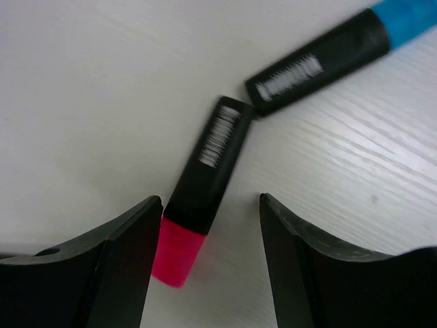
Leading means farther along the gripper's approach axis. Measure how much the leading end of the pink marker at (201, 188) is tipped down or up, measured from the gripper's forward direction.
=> Up by 39 degrees.
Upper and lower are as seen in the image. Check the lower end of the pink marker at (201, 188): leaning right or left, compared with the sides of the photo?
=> Left.
